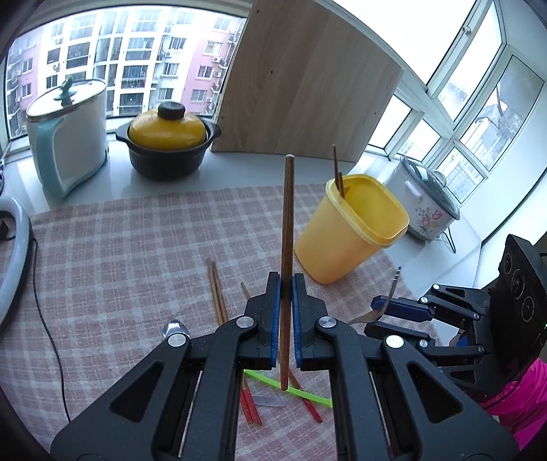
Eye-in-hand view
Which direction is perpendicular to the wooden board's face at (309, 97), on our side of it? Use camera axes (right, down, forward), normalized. (0.47, 0.70, -0.54)
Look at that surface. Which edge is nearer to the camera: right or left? the left edge
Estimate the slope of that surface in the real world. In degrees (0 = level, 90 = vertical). 83 deg
